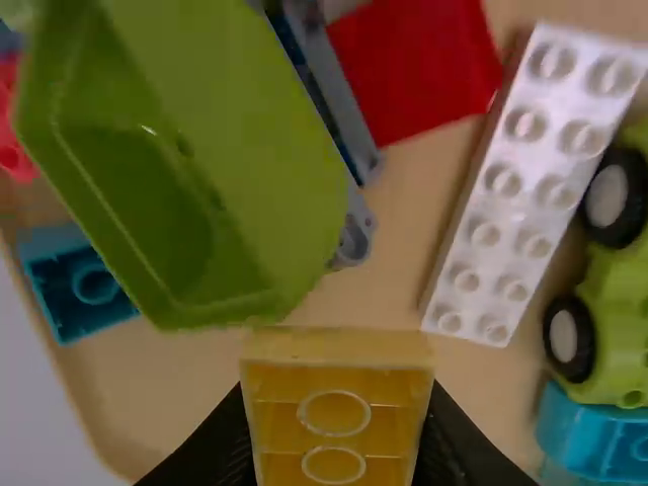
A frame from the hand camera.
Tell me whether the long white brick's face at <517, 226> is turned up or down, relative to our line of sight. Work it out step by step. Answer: Normal (right, down, forward): [-0.17, 0.41, -0.90]
Result: Down
